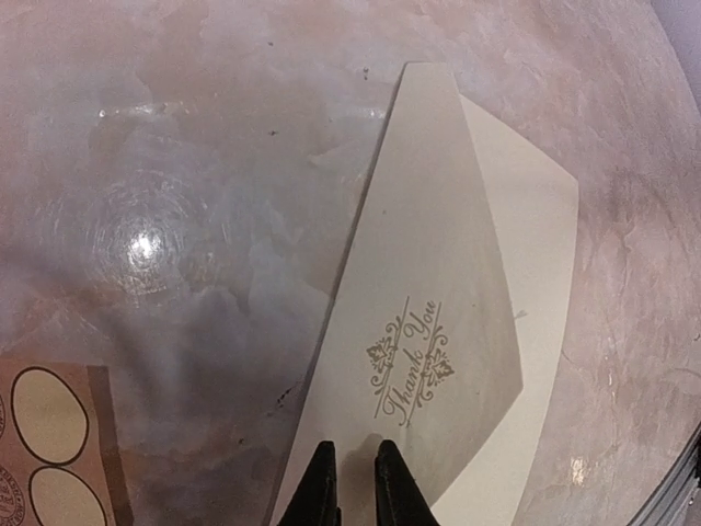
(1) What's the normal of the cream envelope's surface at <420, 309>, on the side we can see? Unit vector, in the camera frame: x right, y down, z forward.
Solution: (0.38, -0.11, -0.92)
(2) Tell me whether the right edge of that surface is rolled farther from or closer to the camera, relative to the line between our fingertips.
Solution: Farther from the camera.
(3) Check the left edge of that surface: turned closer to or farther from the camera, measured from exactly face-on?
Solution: Closer to the camera.
